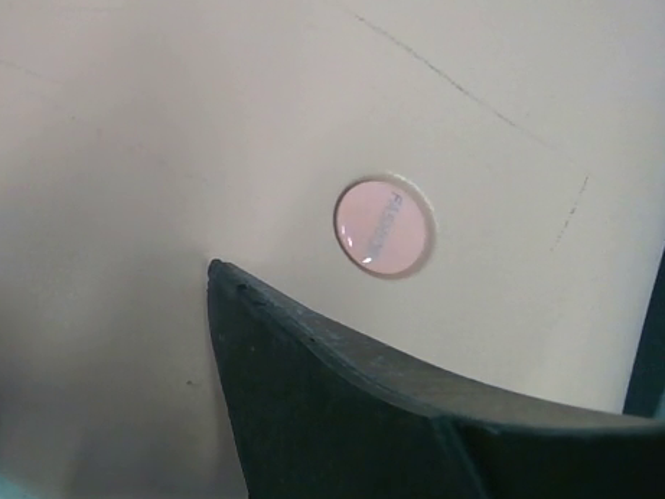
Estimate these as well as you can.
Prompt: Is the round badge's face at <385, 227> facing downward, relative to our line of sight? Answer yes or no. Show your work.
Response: Normal (right, down, forward): [0.53, -0.15, -0.84]
Result: No

